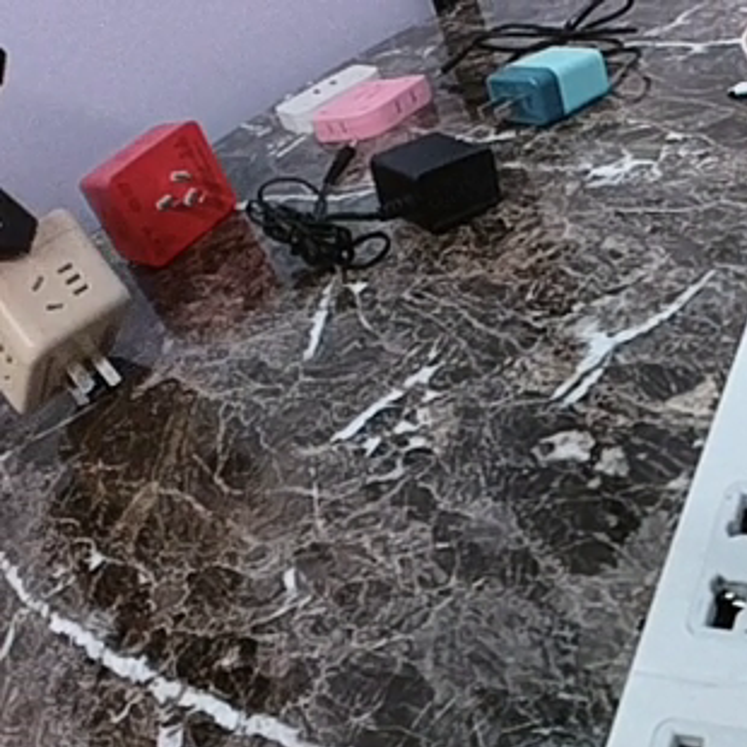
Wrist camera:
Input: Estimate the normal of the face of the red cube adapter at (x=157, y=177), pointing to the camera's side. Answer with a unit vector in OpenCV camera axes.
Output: (0.59, 0.19, -0.79)
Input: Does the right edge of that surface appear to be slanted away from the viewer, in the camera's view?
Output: yes
